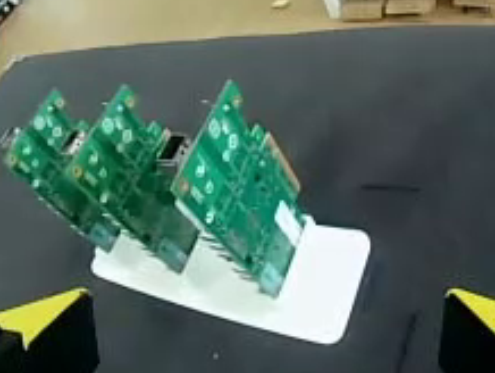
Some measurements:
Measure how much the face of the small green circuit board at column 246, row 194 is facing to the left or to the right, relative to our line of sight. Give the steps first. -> Normal (right, down, forward): [0.83, 0.10, -0.55]
Result: Right by 57 degrees.
